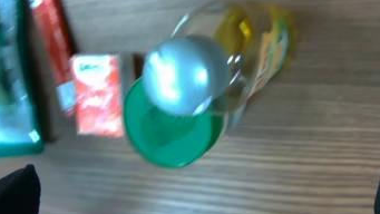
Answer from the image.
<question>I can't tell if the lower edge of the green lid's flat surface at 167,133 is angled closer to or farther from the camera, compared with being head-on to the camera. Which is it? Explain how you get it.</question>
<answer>Normal (right, down, forward): [-0.39, 0.22, -0.89]
Result: farther from the camera</answer>
